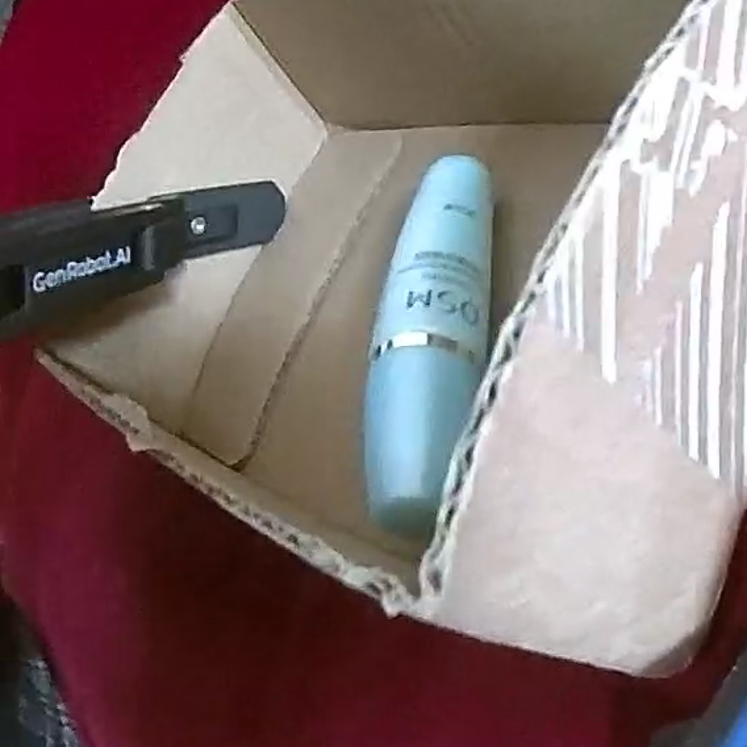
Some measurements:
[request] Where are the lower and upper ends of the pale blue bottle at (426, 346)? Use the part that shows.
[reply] (407, 539) and (467, 156)
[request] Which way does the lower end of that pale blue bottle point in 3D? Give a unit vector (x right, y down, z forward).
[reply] x=-0.15, y=0.89, z=-0.42
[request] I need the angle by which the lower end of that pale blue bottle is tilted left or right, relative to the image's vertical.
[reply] 9° left
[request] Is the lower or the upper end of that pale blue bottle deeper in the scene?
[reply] upper
